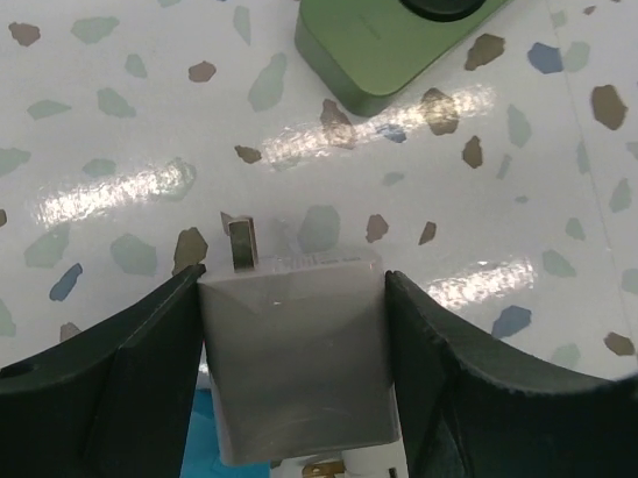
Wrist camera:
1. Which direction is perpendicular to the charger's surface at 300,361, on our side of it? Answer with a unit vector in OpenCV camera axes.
(0.02, 0.14, -0.99)
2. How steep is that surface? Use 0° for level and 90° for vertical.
5°.
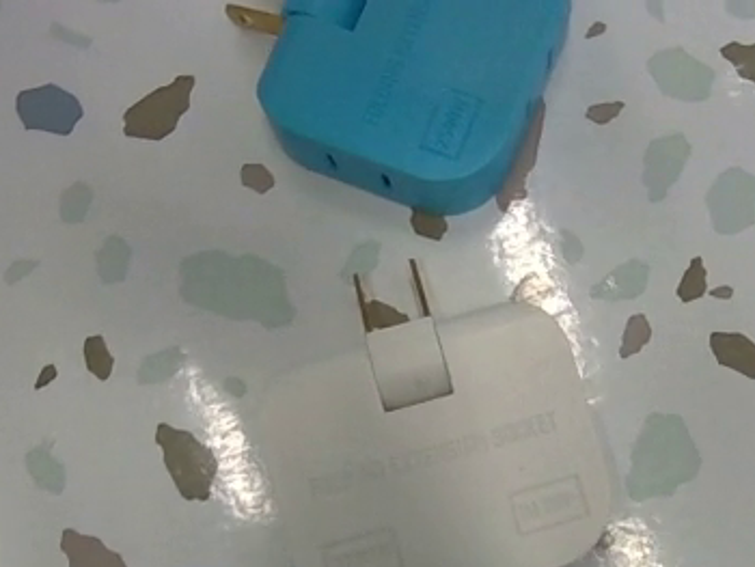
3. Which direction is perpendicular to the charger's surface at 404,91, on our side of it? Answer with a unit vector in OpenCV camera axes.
(-0.14, -0.35, -0.93)
